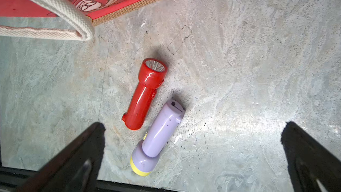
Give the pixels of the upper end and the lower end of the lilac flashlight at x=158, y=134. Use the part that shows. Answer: x=177, y=102 and x=136, y=173
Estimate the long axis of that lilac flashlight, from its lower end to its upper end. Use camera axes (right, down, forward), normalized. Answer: (0.47, -0.76, -0.44)
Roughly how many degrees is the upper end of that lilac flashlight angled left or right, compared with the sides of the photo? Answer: 30 degrees right.
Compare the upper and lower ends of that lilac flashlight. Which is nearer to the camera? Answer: Upper.
